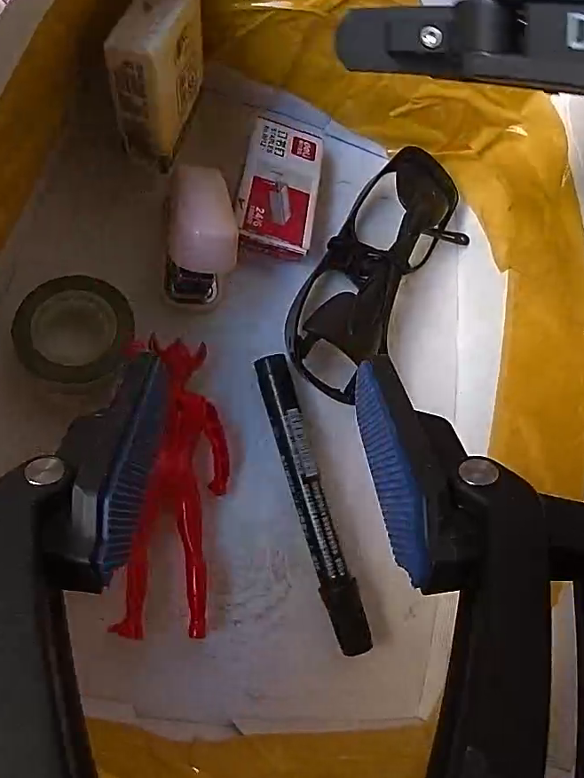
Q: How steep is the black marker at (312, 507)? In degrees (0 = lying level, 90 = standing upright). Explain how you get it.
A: Ends: lower (358, 655); upper (267, 356)
Axis, upper to lower (right, down, forward): [0.28, 0.95, -0.10]
Up: [0.36, -0.18, -0.92]
Result: 1°
